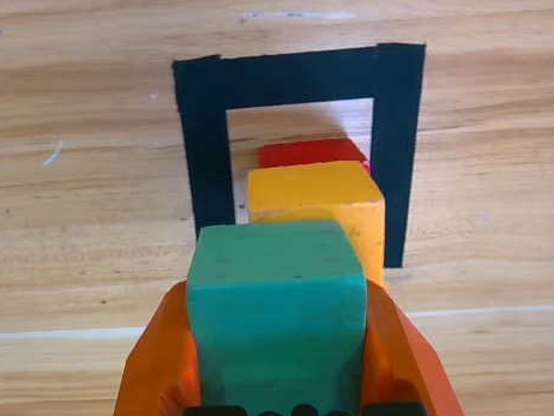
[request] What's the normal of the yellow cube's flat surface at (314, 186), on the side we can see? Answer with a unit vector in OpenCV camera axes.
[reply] [-0.12, -0.90, -0.41]
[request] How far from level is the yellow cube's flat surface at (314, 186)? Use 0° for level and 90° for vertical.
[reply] 87 deg
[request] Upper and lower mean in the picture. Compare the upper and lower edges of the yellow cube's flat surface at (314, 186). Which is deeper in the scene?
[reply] upper
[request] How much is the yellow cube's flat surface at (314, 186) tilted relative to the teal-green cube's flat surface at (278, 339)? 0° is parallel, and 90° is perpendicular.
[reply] 82 deg
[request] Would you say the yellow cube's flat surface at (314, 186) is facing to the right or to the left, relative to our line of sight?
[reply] left
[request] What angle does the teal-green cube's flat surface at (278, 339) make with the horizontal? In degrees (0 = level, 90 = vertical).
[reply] 5 deg
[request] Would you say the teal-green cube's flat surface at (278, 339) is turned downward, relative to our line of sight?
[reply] yep
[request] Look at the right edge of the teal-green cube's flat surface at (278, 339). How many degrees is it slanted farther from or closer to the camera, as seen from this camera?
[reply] 3 deg farther
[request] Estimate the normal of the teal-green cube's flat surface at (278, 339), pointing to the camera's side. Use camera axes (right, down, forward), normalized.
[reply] [0.04, 0.28, -0.96]
